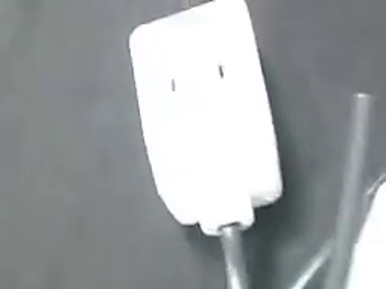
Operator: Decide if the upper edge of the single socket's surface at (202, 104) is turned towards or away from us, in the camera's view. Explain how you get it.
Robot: Normal (right, down, forward): x=-0.22, y=-0.41, z=-0.88
Result: Away from us.
